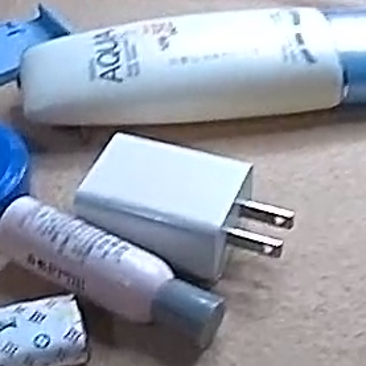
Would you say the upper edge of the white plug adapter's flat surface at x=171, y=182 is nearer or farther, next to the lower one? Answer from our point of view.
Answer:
Farther.
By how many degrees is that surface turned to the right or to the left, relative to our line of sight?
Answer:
To the left by 4 deg.
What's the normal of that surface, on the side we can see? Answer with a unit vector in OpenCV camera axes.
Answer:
(-0.04, -0.72, -0.69)
